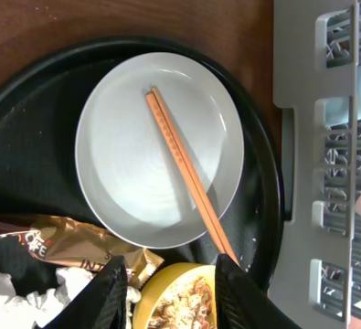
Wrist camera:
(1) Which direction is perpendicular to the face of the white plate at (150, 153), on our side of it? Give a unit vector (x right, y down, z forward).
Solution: x=0.56, y=0.06, z=-0.83
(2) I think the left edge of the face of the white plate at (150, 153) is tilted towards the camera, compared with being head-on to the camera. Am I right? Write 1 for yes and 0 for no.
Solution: 1
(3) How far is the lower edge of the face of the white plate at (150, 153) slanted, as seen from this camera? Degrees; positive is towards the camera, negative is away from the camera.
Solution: -2
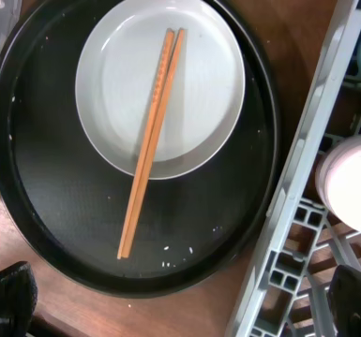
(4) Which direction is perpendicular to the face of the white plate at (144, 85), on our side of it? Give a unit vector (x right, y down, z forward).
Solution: x=-0.33, y=0.12, z=-0.94
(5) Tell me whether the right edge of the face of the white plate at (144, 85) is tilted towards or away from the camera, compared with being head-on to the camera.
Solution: towards the camera
